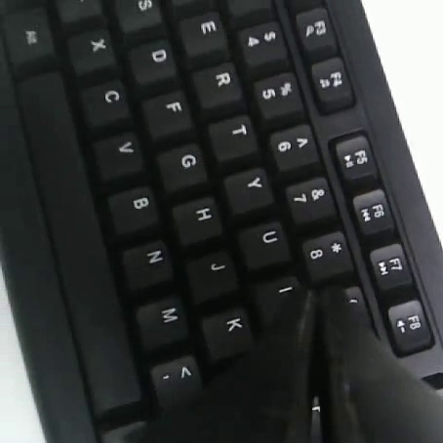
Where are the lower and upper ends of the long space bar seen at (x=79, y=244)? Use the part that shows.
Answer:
(x=118, y=410) and (x=38, y=74)
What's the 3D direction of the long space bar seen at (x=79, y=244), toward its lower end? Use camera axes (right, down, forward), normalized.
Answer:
[0.26, 0.95, -0.15]
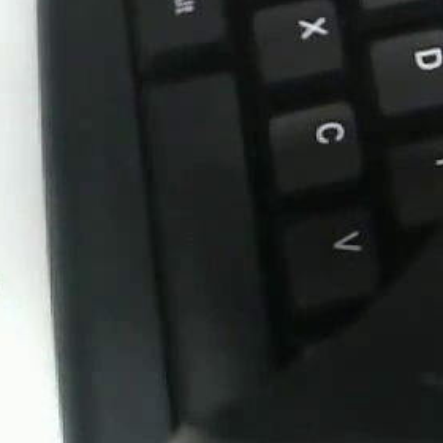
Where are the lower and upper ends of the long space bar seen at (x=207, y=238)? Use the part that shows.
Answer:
(x=228, y=409) and (x=188, y=79)
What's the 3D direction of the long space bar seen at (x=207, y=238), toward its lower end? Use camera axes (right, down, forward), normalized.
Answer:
[0.15, 0.99, -0.07]
